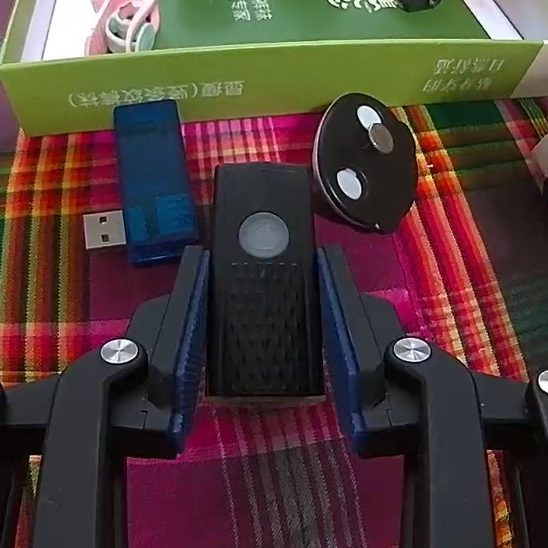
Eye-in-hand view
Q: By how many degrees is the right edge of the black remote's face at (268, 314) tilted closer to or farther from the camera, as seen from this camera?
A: 6 deg farther
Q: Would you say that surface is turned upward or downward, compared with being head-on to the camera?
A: up
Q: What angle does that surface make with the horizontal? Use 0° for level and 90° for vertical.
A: 2 deg
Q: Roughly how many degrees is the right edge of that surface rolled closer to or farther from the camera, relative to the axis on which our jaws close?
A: 4 deg farther
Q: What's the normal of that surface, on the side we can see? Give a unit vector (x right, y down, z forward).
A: x=0.10, y=-0.34, z=-0.94
